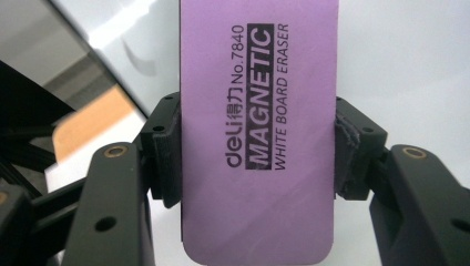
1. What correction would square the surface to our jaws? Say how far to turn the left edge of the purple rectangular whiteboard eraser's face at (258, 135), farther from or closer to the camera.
0 degrees.
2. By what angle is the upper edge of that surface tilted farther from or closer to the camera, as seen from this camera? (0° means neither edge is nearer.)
3 degrees closer.
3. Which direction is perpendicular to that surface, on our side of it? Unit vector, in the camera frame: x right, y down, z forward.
(0.00, 0.04, -1.00)
